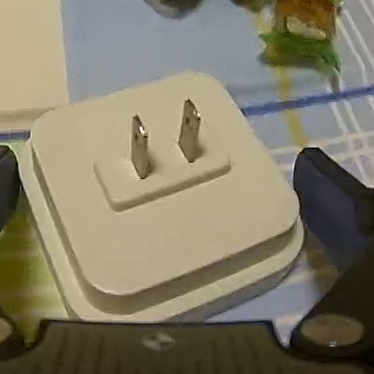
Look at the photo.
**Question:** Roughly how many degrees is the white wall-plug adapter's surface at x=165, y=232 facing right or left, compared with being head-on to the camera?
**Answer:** 1° right

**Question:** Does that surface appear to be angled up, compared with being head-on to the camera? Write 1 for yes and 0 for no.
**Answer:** 1

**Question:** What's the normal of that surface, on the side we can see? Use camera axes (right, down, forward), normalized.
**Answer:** [0.05, -0.41, -0.91]

